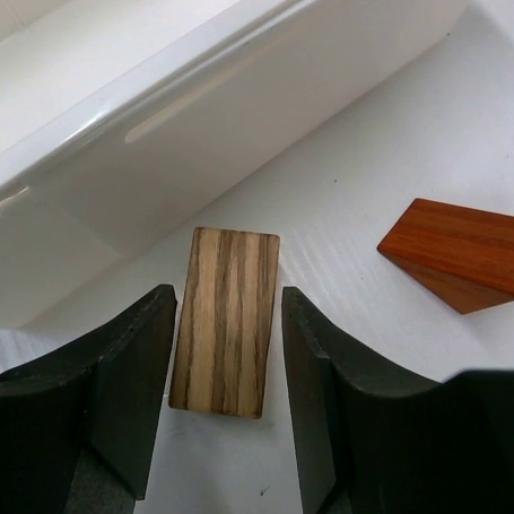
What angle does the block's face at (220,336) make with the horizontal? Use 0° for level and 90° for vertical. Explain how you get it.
Normal (right, down, forward): [0.04, -0.27, -0.96]
Up: [0.02, -0.24, -0.97]
Result: 2 degrees.

